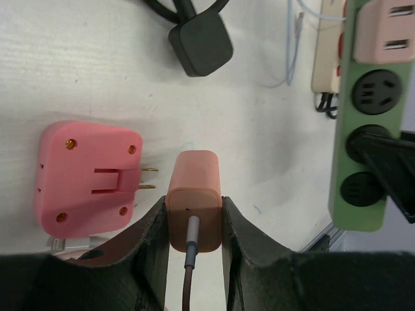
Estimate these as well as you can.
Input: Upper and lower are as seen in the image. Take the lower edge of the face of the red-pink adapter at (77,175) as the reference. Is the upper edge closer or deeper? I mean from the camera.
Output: Closer.
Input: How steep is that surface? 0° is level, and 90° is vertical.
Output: 1°.
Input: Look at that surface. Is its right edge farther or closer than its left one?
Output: Farther.
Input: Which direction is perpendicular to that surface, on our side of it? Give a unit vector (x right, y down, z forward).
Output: x=0.74, y=0.16, z=-0.66
